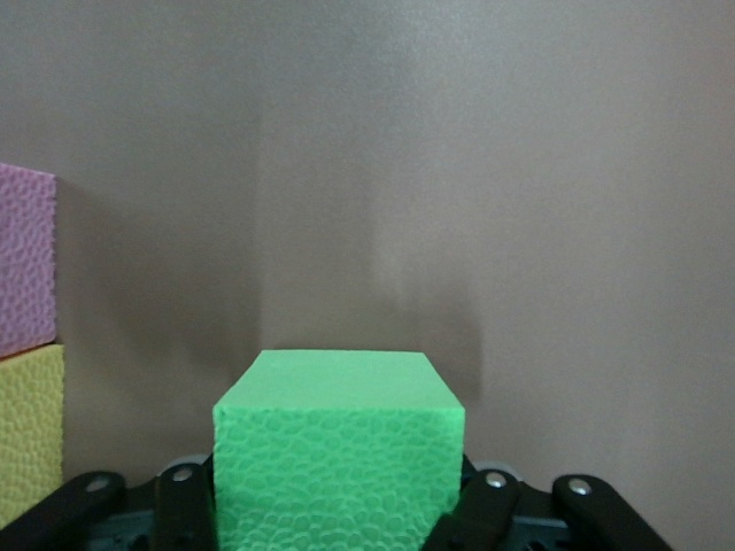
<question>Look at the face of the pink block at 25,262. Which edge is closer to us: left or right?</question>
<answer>left</answer>
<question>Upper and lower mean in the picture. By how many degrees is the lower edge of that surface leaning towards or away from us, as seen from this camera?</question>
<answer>away by 4°</answer>
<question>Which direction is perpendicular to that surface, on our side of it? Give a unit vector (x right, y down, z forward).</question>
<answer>x=1.00, y=0.05, z=0.03</answer>
